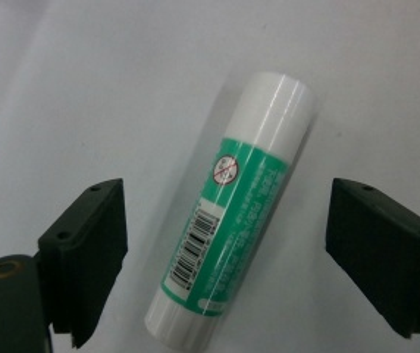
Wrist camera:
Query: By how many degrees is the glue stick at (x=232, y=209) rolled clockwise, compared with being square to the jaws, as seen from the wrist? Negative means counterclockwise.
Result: 25
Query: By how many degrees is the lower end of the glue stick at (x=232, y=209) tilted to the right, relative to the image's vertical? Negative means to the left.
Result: -24
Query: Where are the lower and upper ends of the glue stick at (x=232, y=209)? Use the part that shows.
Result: (x=170, y=347) and (x=290, y=77)
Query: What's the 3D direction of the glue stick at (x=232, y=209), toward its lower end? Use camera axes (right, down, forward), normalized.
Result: [-0.41, 0.91, 0.00]
